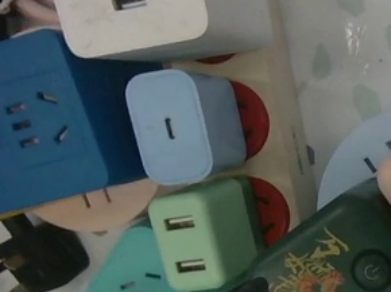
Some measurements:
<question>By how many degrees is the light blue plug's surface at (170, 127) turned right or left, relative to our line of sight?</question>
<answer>left by 24°</answer>
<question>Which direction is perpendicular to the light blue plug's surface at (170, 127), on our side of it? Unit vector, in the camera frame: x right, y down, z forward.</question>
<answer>(-0.37, 0.08, -0.92)</answer>
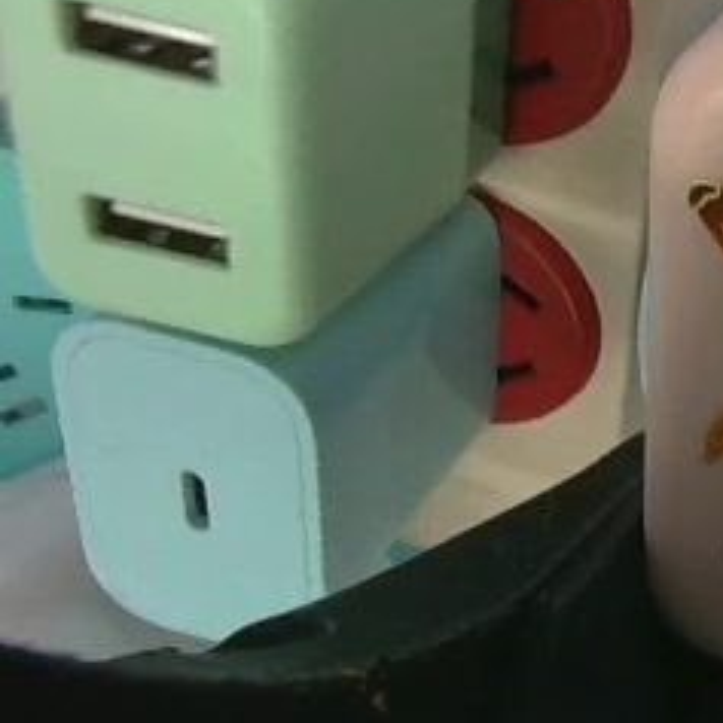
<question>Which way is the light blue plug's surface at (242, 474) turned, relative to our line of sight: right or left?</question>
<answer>left</answer>
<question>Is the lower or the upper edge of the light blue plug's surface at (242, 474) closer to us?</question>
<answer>upper</answer>
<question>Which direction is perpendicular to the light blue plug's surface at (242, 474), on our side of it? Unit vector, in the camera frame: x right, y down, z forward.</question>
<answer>(-0.47, 0.53, -0.70)</answer>
